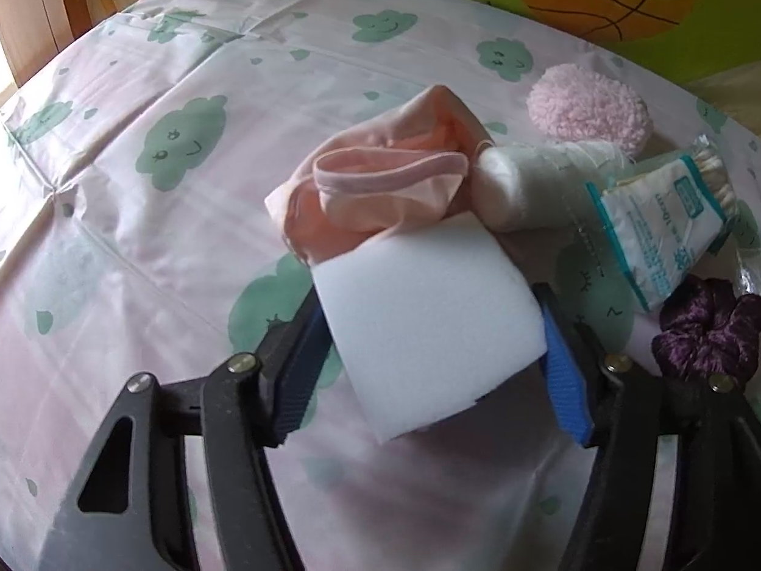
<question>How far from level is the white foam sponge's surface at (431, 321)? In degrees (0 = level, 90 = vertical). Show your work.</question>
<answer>Normal (right, down, forward): x=-0.03, y=-0.39, z=-0.92
Up: x=0.05, y=-0.42, z=-0.90
Result: 5°.</answer>
